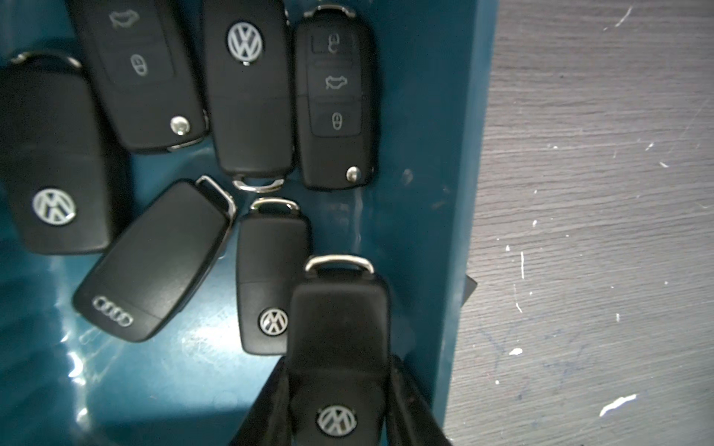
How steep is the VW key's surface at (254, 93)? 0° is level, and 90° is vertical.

1 deg.

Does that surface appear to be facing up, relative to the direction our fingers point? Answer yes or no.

Yes.

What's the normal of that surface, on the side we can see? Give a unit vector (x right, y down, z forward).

x=0.21, y=0.20, z=-0.96

